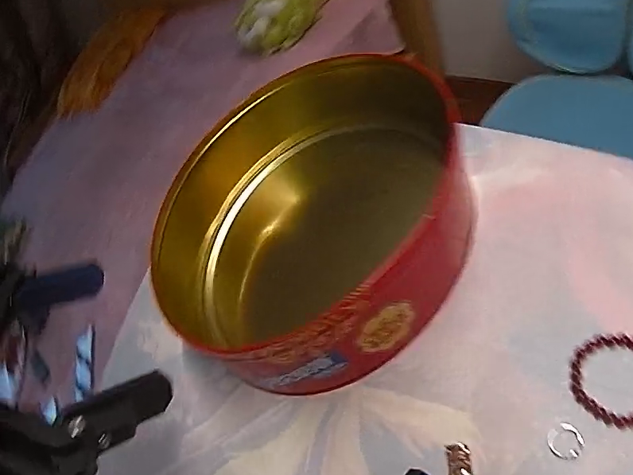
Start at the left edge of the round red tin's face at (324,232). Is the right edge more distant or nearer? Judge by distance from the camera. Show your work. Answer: Normal (right, down, forward): (-0.45, -0.53, -0.72)
Result: nearer
